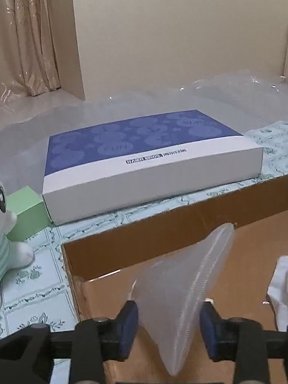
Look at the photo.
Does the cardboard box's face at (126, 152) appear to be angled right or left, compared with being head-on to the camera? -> left
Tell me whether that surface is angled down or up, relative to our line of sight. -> up
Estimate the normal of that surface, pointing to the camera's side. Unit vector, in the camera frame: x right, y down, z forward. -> [-0.10, -0.85, -0.52]
